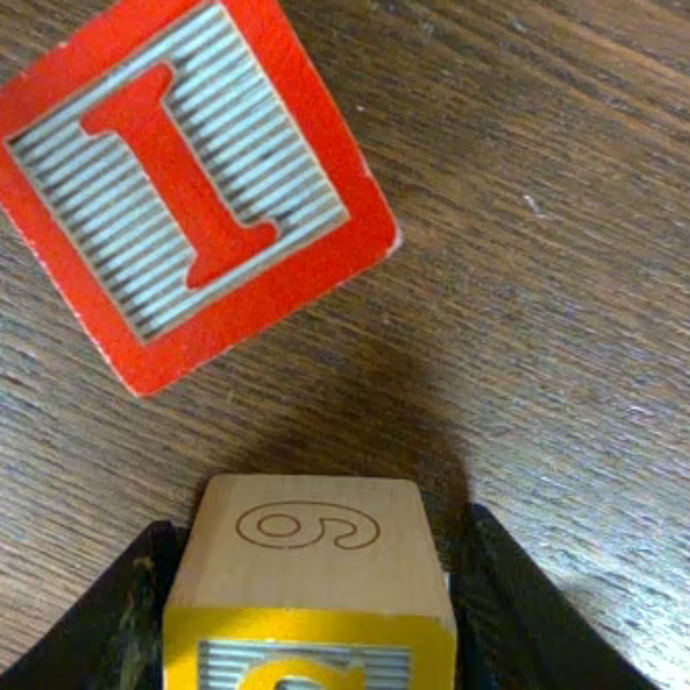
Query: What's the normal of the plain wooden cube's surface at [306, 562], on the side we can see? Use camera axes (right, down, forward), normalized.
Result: (0.04, -0.94, -0.33)
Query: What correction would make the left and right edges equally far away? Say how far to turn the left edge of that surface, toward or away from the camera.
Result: Turn it away from the camera by 2 degrees
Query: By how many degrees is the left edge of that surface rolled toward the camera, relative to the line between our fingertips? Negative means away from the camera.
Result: 0
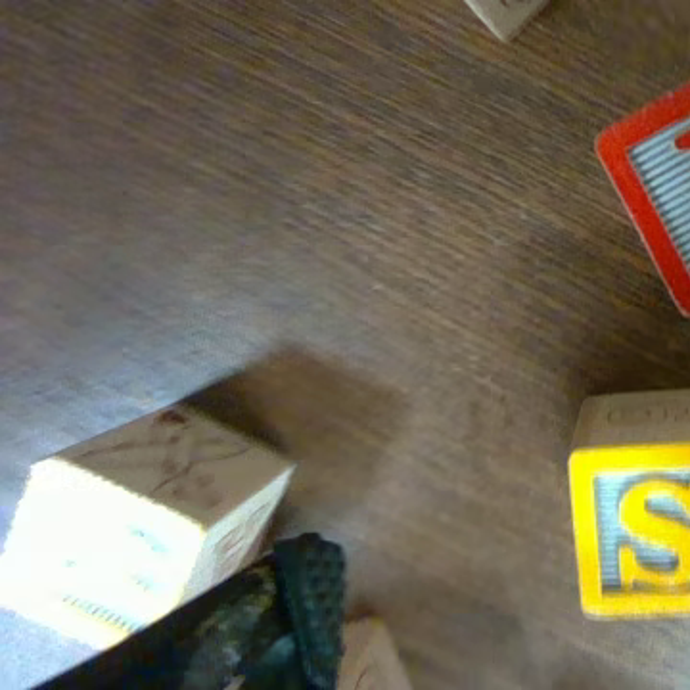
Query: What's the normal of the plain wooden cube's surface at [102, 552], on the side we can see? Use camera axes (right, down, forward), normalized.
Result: (-0.42, 0.22, -0.88)
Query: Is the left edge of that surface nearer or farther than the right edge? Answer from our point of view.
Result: Farther
